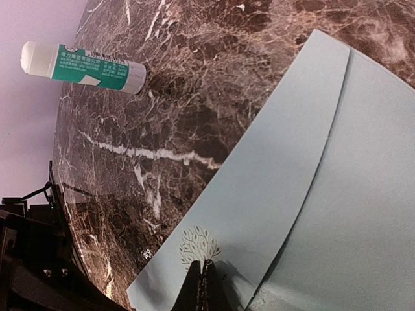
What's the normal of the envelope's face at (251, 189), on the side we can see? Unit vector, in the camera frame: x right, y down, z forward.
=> [-0.70, -0.06, -0.71]
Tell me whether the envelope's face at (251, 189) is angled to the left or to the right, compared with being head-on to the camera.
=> to the left
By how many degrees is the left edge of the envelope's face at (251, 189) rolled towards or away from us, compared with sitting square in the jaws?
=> 45° away from us
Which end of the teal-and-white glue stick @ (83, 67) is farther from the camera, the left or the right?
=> the right end
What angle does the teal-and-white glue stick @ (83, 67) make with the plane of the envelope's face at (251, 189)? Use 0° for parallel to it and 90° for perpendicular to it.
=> 88°
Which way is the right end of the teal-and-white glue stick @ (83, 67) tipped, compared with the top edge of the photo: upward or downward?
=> downward
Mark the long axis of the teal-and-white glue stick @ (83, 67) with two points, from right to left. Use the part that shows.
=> (144, 81) and (20, 56)
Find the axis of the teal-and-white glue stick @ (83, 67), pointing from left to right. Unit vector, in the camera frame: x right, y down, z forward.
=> [0.70, 0.03, 0.72]
